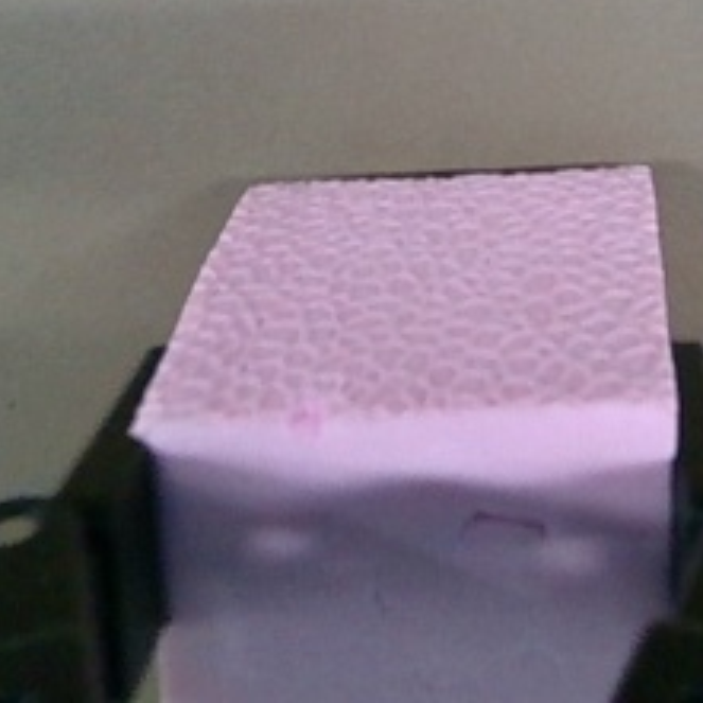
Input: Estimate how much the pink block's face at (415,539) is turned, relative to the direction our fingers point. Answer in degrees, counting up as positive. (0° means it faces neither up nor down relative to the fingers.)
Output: -5
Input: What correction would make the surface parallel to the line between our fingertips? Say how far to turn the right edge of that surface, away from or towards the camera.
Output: turn it away from the camera by 1°
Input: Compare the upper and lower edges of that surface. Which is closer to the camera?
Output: the upper edge
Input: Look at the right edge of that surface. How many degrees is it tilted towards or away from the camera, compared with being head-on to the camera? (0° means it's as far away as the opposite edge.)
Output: towards the camera by 5°
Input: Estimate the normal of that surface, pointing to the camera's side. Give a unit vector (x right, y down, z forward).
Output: [-0.12, 0.49, -0.86]
